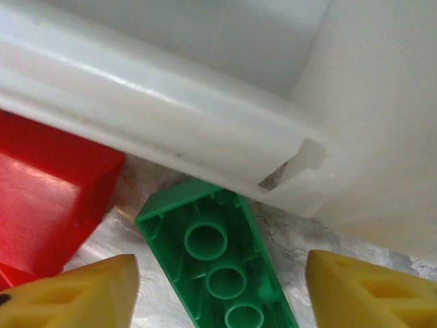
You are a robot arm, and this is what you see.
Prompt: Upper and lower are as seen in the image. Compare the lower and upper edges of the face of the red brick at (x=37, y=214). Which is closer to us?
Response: Upper.

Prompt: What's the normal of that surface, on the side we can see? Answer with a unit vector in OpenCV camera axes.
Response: (0.02, 0.29, -0.96)

